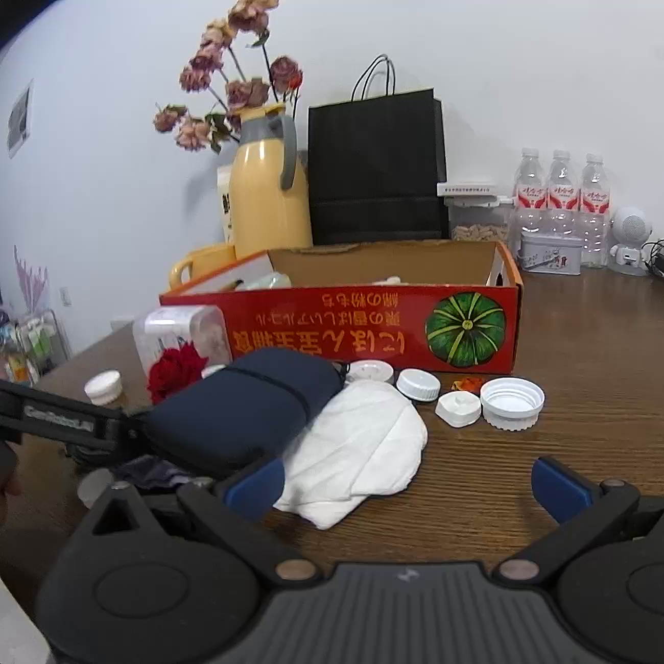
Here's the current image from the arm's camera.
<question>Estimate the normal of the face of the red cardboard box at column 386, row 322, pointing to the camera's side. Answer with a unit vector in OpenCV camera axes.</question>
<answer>x=-0.33, y=0.41, z=-0.85</answer>
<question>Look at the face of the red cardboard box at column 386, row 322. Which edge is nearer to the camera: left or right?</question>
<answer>Right.</answer>
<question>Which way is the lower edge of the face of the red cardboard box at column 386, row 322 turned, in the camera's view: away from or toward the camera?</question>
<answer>Away.</answer>
